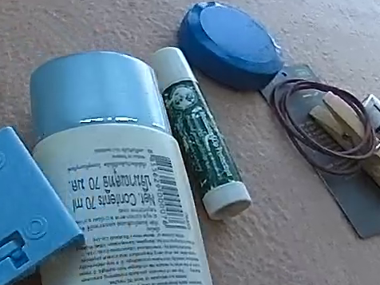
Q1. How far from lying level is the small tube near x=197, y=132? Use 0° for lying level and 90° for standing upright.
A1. 1 degree

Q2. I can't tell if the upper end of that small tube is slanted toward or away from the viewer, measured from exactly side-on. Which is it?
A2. Away

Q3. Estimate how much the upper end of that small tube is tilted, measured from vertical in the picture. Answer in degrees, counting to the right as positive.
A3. -23

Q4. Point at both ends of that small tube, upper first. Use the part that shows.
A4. x=161, y=48 and x=231, y=217

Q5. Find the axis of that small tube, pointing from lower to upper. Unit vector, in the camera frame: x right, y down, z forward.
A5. x=-0.33, y=-0.82, z=0.46

